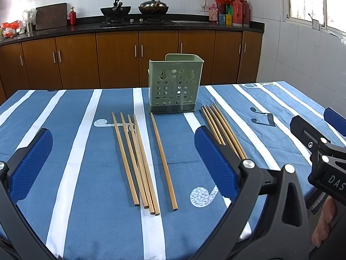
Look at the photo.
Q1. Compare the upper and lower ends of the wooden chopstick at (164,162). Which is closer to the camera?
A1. The lower end

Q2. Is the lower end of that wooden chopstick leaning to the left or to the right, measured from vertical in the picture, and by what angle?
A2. 14 degrees to the right

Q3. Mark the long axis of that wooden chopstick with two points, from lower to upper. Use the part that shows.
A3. (175,210) and (151,112)

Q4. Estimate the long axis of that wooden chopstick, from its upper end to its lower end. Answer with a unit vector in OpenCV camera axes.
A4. x=0.25, y=0.62, z=-0.74

